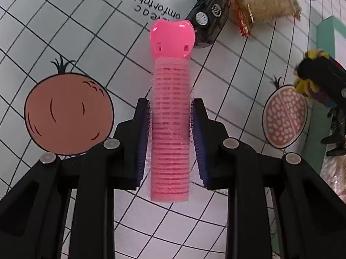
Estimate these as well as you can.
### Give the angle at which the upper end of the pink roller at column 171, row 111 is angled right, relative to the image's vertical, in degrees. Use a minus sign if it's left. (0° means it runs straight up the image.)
0

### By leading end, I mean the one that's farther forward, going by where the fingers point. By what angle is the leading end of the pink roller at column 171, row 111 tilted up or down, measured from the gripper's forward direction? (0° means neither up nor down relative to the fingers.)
54° up

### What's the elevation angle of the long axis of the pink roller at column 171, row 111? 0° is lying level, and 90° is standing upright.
1°

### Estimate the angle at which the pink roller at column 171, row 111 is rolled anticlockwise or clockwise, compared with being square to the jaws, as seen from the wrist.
1° clockwise

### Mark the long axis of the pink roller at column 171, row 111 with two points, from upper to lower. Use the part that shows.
column 171, row 19 and column 170, row 202

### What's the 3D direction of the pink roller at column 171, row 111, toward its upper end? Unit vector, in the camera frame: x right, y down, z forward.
[0.00, -1.00, -0.02]

